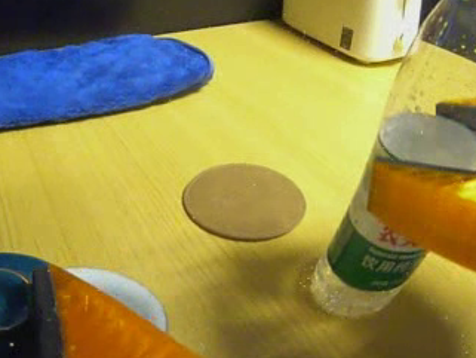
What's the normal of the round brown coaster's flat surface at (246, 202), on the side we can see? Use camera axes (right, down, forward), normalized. [0.16, -0.78, -0.61]
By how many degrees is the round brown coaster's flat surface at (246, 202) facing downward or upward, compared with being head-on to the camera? 49 deg upward
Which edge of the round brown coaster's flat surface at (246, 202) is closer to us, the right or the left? The left edge
